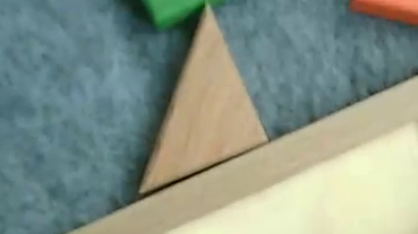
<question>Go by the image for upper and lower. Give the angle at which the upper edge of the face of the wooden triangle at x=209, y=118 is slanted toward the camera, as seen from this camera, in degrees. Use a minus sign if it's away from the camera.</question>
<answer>-3</answer>
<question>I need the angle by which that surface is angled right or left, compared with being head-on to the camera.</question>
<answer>0 degrees</answer>
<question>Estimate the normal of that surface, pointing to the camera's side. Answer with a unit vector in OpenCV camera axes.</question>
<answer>x=0.00, y=-0.05, z=-1.00</answer>
